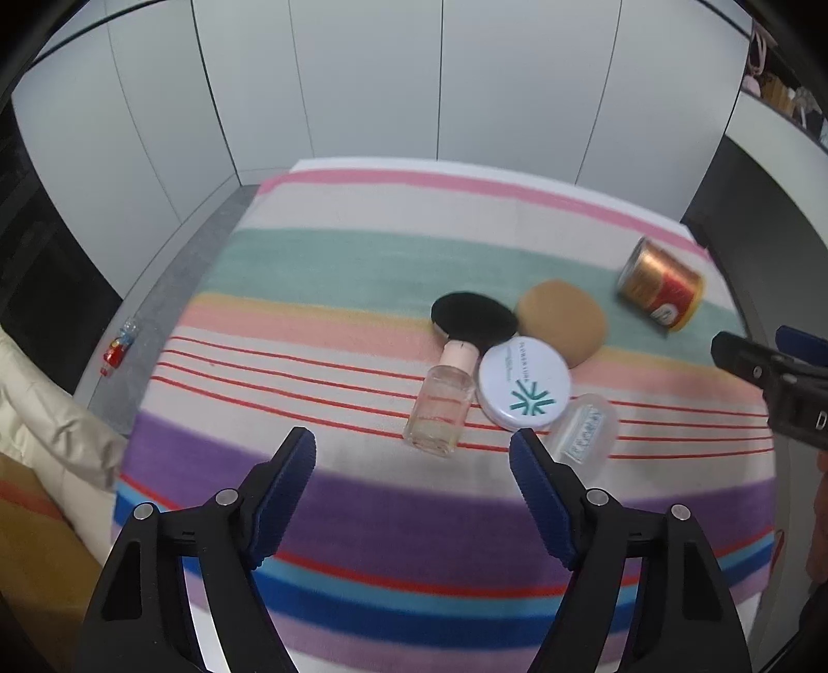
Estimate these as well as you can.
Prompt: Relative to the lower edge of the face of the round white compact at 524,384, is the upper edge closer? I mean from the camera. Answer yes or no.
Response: no

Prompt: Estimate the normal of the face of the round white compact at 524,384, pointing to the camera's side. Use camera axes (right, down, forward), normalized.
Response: x=0.01, y=-0.54, z=-0.84

